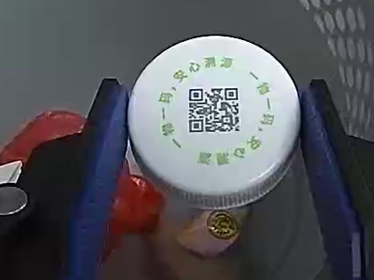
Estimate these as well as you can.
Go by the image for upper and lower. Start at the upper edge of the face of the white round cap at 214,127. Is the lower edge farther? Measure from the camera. nope
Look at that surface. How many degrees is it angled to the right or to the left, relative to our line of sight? 2 degrees left
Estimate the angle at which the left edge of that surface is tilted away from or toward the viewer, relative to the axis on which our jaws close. 2 degrees away
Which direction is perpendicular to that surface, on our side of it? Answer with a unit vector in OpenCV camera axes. (-0.07, -0.30, -0.95)
